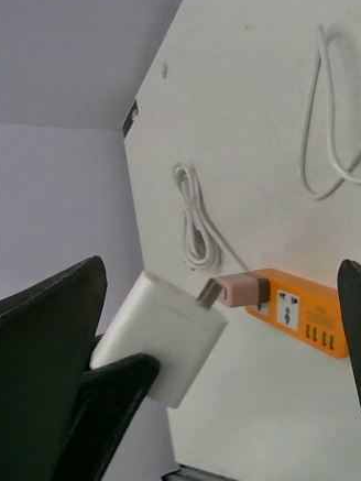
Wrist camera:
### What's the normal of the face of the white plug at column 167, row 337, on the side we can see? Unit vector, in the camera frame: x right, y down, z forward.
[0.07, 0.09, -0.99]

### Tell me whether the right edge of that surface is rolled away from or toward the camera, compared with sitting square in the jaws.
Away

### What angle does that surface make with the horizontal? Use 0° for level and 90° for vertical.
71 degrees

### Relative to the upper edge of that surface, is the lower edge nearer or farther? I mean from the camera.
Farther

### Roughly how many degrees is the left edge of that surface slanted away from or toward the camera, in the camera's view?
Toward by 3 degrees

